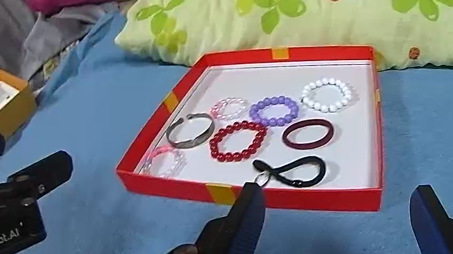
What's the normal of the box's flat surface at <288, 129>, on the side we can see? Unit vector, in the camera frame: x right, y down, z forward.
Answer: [-0.25, -0.77, -0.59]
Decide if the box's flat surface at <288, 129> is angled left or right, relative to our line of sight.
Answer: Left.
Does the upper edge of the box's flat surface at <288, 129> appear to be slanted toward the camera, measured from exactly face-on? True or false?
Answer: False.
